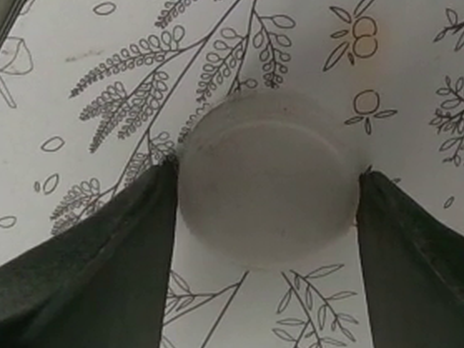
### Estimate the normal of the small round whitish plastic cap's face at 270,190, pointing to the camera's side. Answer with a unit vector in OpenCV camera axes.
[-0.05, 0.49, -0.87]

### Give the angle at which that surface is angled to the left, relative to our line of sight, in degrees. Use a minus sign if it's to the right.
0

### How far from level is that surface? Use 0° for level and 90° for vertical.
1 degree

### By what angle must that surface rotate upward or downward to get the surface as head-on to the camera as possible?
Turn it up by 31 degrees

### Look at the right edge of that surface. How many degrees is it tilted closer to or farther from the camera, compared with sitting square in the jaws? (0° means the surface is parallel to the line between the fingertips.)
0 degrees

